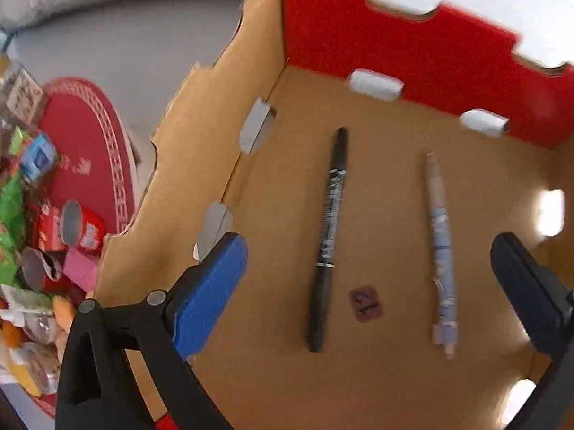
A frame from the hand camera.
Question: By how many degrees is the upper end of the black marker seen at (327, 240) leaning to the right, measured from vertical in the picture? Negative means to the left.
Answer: 7

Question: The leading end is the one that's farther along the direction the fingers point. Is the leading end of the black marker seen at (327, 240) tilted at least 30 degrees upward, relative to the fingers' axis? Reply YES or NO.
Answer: YES

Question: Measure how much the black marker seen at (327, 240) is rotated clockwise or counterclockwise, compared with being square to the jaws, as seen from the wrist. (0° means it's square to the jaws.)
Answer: 7 degrees CW.

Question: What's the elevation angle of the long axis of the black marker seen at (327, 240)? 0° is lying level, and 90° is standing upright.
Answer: 0 degrees.

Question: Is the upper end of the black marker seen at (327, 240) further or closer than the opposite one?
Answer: Further.

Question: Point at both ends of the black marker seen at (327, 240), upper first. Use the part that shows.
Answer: (343, 127) and (315, 352)

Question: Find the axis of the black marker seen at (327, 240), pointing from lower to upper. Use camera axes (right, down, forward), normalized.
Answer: [0.18, -0.97, 0.19]

